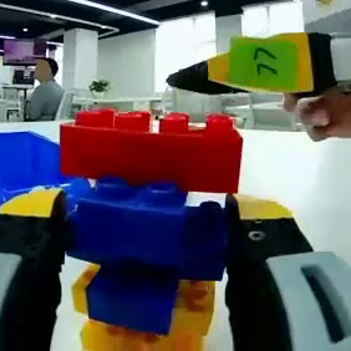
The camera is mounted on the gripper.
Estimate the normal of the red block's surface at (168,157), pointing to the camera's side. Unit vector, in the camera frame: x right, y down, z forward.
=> x=-0.11, y=0.28, z=-0.95
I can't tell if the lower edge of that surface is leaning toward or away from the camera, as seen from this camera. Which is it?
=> away from the camera
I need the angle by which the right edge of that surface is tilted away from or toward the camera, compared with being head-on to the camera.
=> 8° toward the camera
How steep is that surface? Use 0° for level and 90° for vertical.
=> 88°
